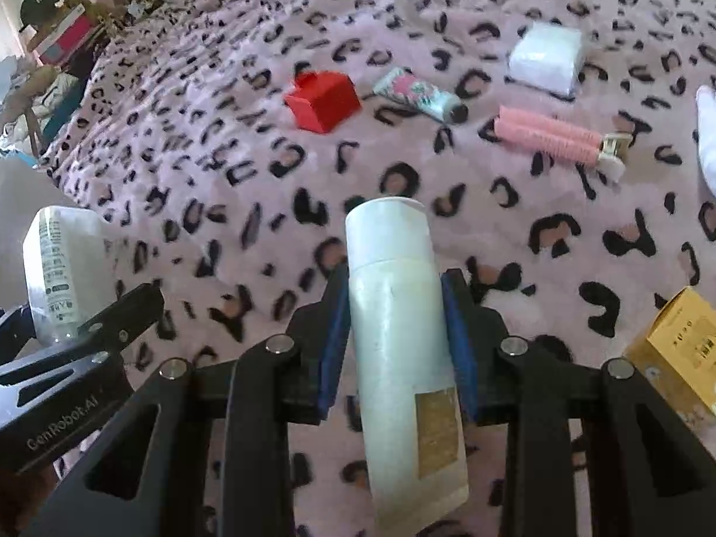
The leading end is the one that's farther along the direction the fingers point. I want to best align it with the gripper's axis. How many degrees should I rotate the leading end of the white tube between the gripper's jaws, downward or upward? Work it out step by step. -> Ends: upper (388, 197); lower (420, 535)
Axis, lower to upper (right, down, forward): [-0.06, -0.98, 0.17]
Fingers: [0.09, -0.48, 0.87]
Result: turn it down by 52 degrees
